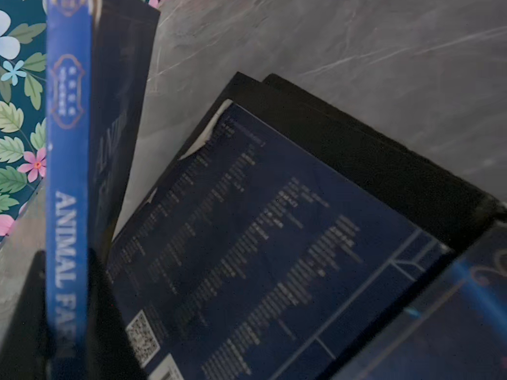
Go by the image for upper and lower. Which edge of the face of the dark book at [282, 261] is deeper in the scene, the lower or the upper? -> The upper edge.
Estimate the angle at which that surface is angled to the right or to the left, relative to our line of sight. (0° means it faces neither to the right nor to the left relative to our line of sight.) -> 24° to the left.
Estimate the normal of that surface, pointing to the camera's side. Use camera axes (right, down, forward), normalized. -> [-0.45, -0.28, -0.85]
